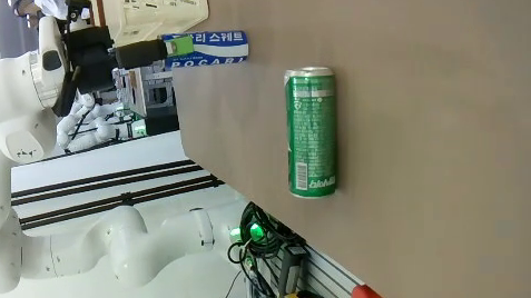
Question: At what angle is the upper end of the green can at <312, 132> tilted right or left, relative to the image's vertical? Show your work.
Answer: Ends: upper <309, 67>; lower <312, 197>
Result: 1 deg left.

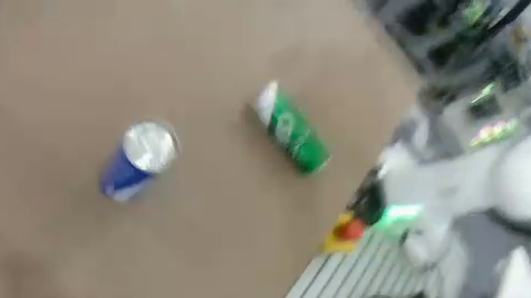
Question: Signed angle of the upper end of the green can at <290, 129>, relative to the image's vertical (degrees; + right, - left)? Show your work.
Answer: Ends: upper <259, 90>; lower <320, 169>
Result: -38

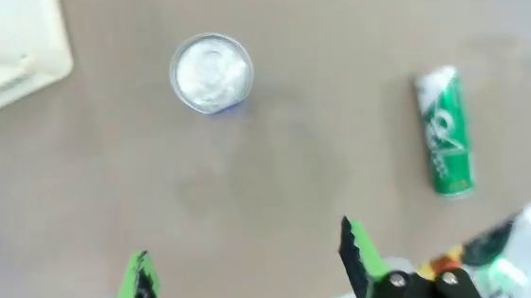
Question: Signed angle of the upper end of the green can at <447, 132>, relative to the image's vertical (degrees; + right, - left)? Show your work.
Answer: Ends: upper <435, 68>; lower <455, 197>
Result: -9

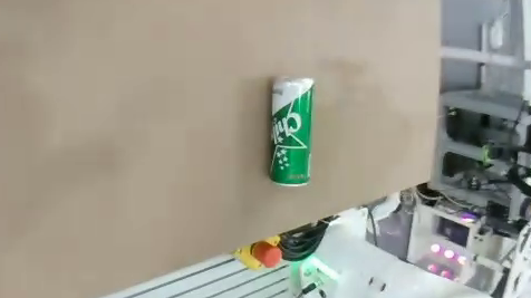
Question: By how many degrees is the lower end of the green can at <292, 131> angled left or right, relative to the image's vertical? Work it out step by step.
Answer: Ends: lower <287, 186>; upper <295, 77>
Result: 4 deg left.

